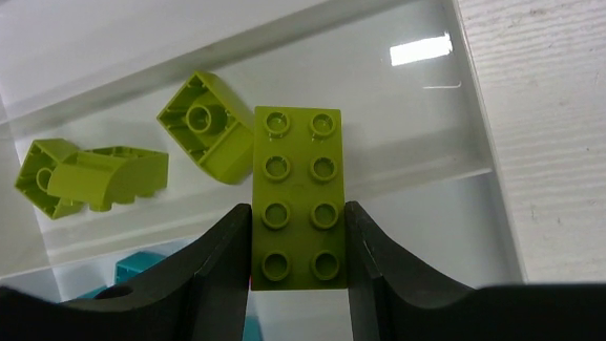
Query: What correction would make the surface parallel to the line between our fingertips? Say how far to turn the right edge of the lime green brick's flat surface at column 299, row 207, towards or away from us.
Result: Turn it towards us by 8 degrees.
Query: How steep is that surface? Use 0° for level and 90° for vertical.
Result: 30 degrees.
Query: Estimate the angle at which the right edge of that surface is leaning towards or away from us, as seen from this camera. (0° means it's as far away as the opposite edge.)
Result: Away by 5 degrees.
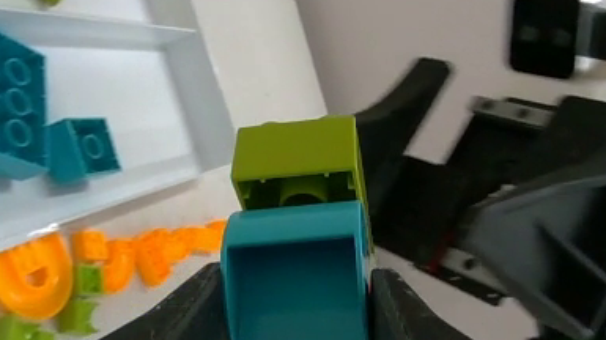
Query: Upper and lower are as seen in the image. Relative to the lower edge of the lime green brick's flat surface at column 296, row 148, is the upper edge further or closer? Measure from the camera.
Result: Further.
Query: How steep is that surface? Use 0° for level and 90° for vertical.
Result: 66 degrees.
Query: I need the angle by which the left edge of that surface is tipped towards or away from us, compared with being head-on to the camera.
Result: Away by 4 degrees.
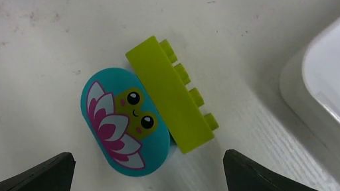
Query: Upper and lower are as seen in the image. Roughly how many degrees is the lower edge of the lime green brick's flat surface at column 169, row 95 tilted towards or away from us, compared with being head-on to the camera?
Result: Towards by 7 degrees.
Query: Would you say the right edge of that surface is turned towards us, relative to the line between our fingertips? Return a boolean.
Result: True
